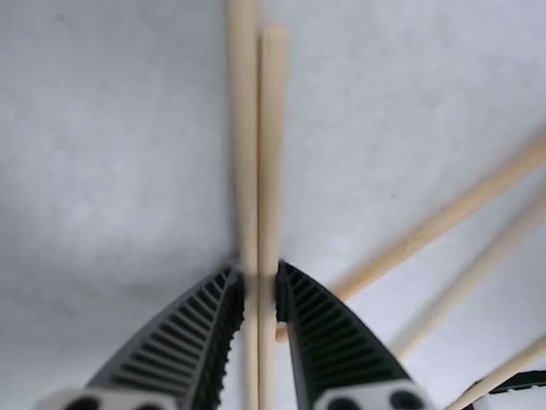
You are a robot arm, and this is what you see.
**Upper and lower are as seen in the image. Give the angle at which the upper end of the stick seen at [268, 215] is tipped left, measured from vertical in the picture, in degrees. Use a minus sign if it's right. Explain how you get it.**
Ends: upper [273, 25]; lower [264, 409]
Result: -1

